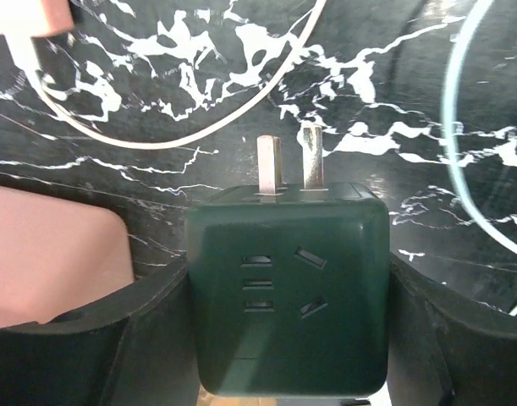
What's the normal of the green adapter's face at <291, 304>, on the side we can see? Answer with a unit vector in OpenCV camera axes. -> x=-0.17, y=0.11, z=-0.98
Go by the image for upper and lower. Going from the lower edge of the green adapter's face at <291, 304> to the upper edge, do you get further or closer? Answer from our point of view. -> closer
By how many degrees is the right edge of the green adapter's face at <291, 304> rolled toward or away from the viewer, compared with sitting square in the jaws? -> toward the viewer by 4°
